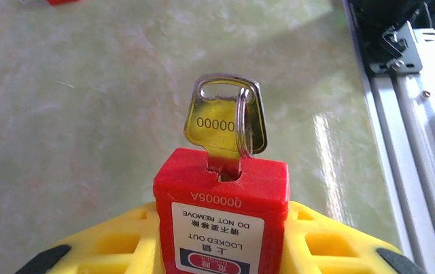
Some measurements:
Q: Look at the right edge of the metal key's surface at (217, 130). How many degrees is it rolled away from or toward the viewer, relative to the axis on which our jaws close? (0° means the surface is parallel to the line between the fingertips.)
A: Toward by 17 degrees
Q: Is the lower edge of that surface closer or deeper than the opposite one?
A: Deeper
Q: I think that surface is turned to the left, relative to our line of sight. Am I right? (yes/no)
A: Yes
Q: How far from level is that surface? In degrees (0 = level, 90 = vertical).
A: 31 degrees
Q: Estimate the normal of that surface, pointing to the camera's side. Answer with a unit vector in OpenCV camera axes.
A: (-0.32, 0.18, -0.93)
